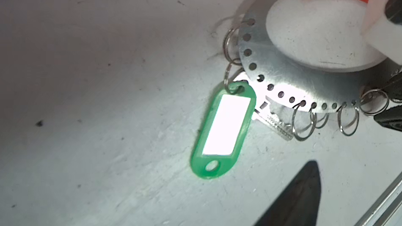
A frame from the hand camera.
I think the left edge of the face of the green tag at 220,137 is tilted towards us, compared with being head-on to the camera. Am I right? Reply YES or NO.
YES
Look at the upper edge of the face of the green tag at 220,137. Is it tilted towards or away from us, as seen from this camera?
towards us
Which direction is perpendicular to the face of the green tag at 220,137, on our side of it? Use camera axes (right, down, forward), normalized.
x=0.14, y=0.27, z=-0.95
